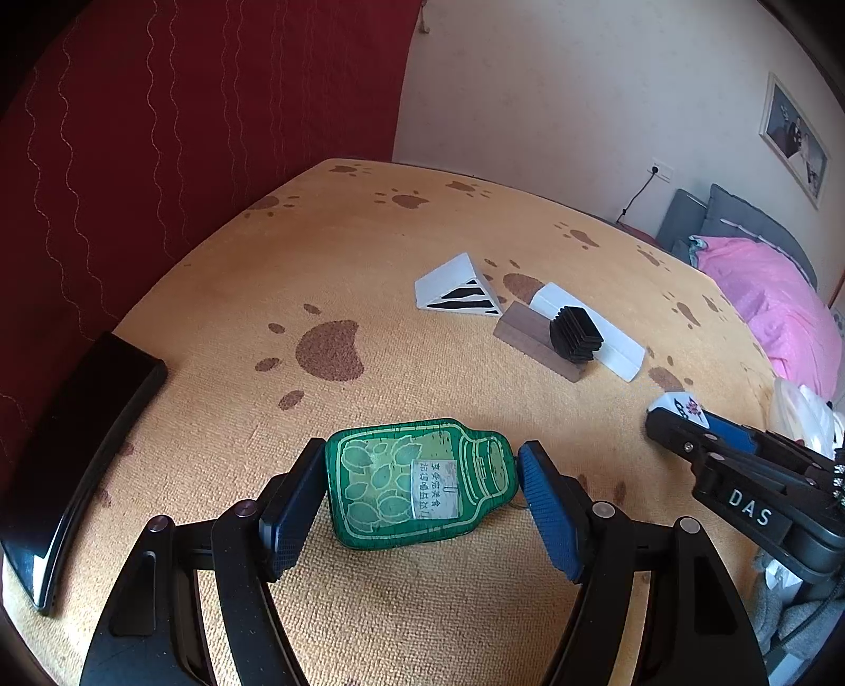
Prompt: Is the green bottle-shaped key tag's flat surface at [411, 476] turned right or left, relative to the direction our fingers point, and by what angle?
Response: 7 degrees right

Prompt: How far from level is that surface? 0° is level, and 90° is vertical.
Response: 13 degrees

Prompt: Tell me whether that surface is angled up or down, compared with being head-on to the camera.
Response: up

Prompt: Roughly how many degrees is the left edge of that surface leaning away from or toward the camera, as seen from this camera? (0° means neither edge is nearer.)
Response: 4 degrees toward

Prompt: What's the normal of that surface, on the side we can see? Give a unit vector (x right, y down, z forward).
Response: x=0.10, y=-0.53, z=-0.84

